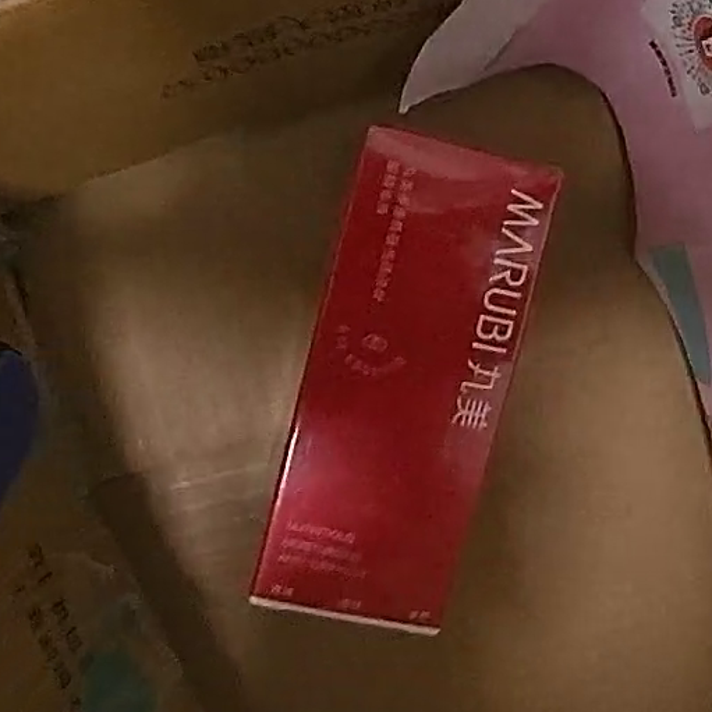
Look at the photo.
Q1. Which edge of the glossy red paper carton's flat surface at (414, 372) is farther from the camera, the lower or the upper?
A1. The lower edge.

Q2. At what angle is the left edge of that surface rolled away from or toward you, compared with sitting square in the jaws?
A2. 7 degrees toward me.

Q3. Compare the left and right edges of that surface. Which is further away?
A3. The right edge.

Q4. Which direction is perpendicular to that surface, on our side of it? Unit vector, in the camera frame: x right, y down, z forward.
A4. [0.08, 0.22, -0.97]

